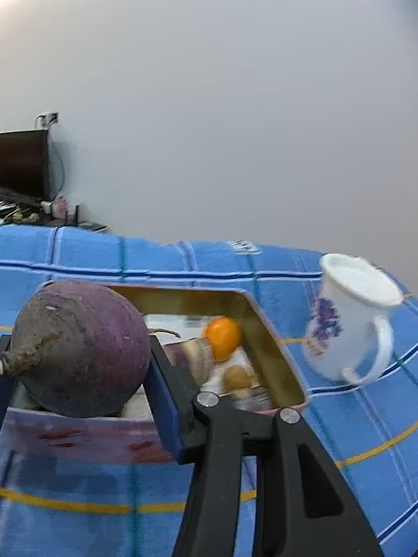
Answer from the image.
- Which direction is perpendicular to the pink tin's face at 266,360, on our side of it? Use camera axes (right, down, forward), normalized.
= [-0.96, 0.02, -0.29]
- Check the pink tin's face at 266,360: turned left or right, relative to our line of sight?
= Left.
